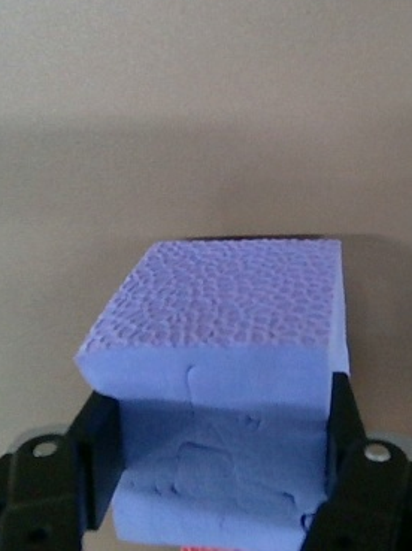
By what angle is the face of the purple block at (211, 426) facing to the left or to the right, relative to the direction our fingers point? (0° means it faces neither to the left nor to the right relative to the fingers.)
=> 8° left
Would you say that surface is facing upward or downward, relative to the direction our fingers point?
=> Down
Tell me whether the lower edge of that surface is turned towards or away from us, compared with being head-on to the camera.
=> Away
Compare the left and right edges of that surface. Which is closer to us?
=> Right
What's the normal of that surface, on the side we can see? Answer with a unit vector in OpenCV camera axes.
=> (-0.22, 0.41, -0.89)
